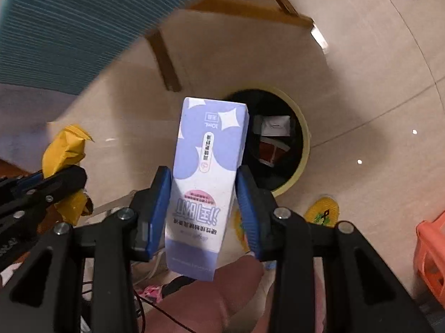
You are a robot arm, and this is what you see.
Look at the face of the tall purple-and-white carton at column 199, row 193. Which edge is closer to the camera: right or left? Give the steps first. Normal (right, down, forward): [-0.21, 0.10, -0.97]
Result: Right.
